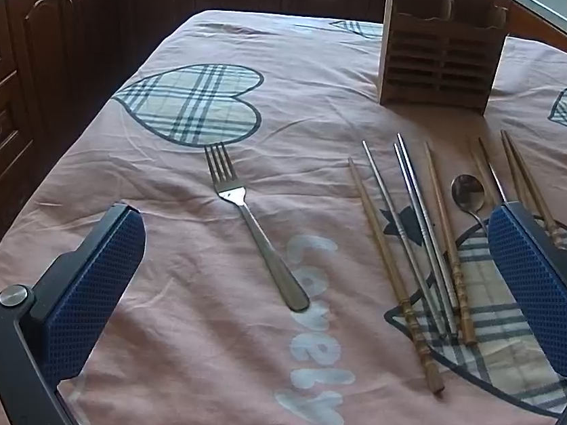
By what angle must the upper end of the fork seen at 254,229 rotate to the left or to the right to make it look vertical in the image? Turn it right by 30 deg
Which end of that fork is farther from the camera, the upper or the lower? Upper
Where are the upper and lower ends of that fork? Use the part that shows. 208,145 and 304,310
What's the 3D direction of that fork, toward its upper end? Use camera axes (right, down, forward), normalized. [-0.43, -0.65, 0.62]
